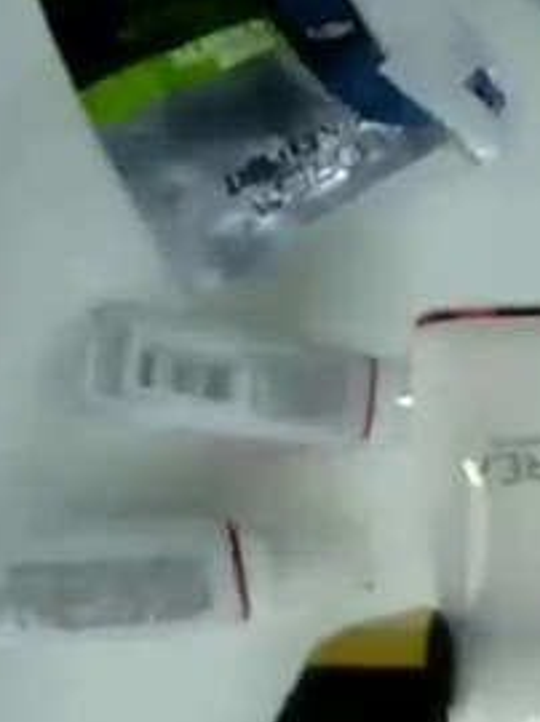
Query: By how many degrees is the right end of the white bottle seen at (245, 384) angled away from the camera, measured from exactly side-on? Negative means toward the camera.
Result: 15
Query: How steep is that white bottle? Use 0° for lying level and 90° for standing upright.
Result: 0°
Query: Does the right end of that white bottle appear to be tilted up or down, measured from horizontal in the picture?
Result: Down
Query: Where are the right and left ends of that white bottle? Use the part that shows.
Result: (408, 409) and (86, 357)
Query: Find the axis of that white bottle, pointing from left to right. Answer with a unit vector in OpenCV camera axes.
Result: [0.95, 0.16, 0.27]
